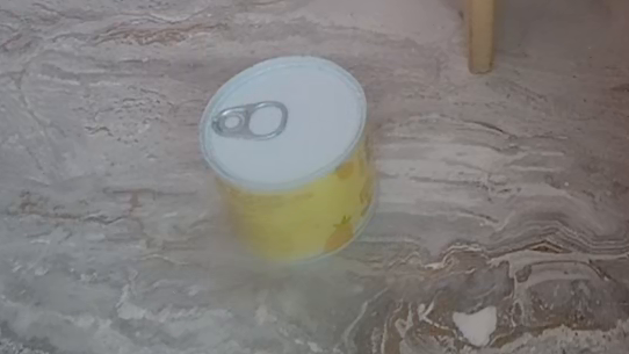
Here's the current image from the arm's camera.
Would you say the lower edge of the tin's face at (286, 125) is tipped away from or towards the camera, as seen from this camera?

towards

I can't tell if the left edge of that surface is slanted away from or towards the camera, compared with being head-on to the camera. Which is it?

away

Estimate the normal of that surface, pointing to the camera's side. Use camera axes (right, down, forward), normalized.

[-0.18, -0.56, -0.81]

